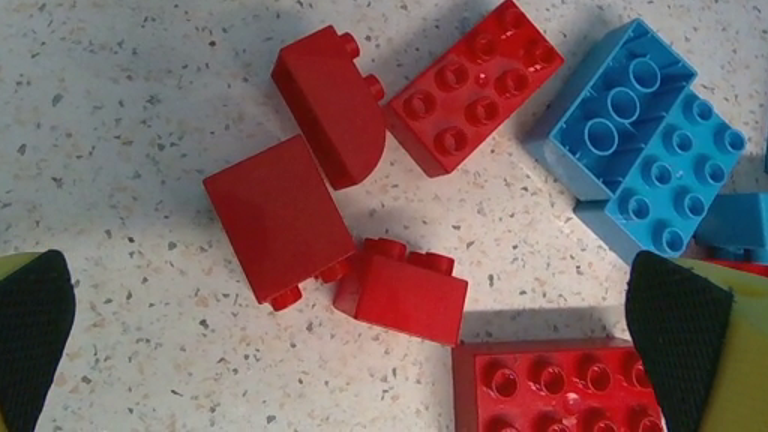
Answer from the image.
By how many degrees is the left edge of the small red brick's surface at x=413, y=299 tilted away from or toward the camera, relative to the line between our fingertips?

Toward by 13°.

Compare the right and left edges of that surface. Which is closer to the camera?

Left.

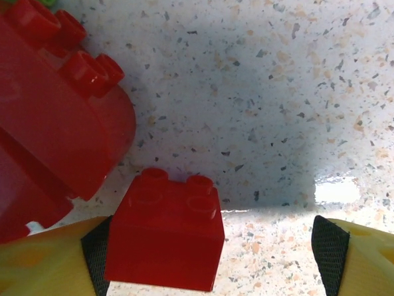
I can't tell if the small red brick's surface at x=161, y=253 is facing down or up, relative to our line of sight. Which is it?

Down.

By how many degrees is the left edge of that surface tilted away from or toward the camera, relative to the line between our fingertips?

Toward by 3°.

